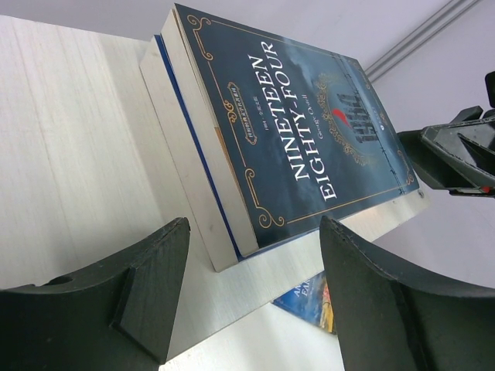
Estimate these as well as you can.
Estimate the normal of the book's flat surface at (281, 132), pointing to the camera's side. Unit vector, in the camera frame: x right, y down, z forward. (0.57, -0.35, -0.74)
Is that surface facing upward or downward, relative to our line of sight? Upward.
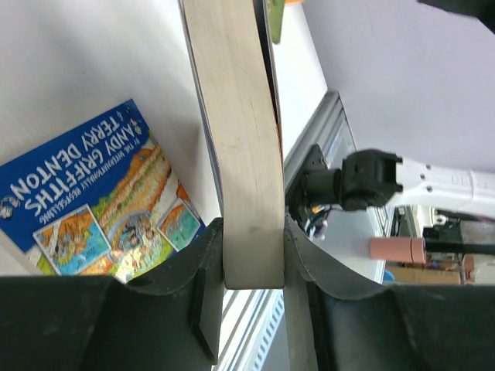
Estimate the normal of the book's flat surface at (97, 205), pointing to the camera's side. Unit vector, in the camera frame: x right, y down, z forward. (0.82, -0.08, -0.57)
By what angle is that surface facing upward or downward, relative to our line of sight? 2° upward.
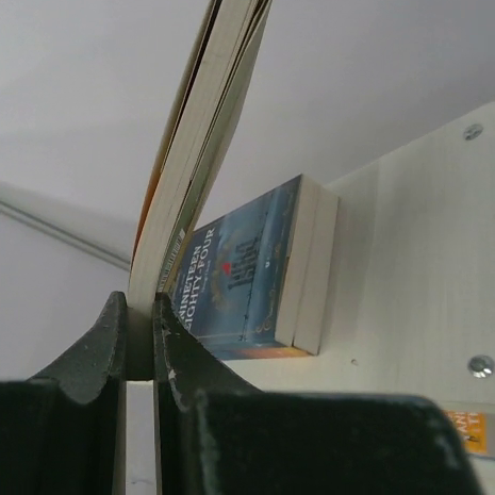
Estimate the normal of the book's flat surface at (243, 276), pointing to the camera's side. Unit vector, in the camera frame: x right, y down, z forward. (-0.79, -0.36, -0.51)
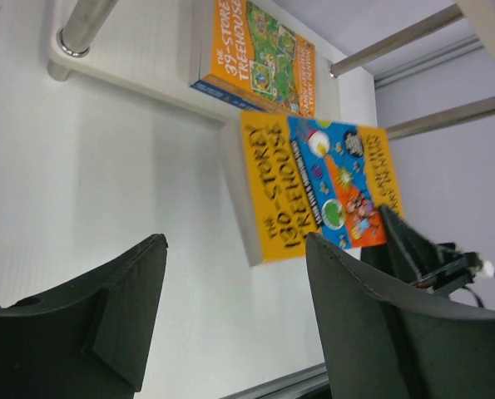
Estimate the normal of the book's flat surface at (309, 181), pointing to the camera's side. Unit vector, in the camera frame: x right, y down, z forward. (0.51, -0.20, -0.83)
